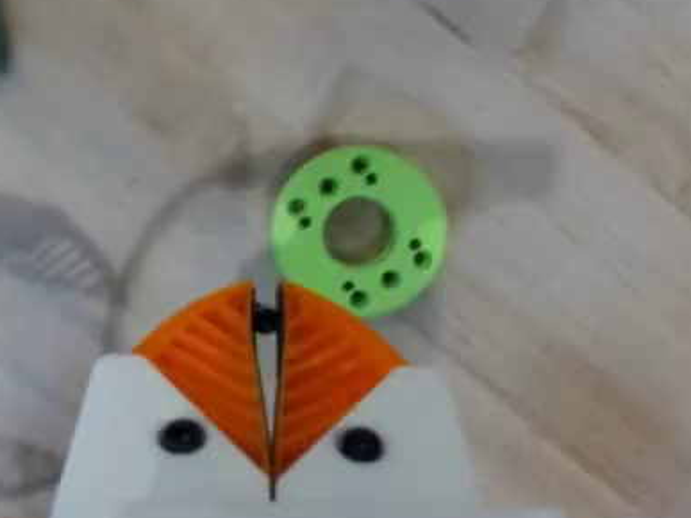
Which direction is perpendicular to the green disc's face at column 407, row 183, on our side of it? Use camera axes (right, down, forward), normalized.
[0.11, 0.14, -0.98]
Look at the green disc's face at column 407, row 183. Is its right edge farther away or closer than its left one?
Farther away
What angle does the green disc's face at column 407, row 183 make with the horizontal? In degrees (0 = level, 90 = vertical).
1 degree
